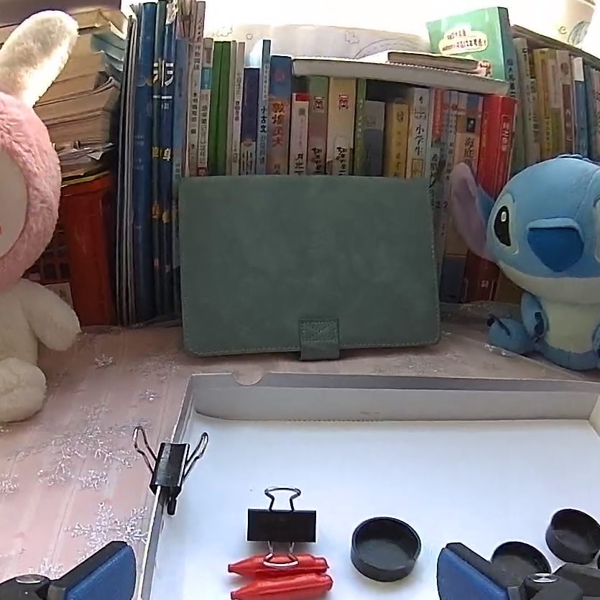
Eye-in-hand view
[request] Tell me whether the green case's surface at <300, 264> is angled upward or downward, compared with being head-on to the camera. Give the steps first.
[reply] Normal (right, down, forward): (0.17, -0.13, -0.98)
Result: up
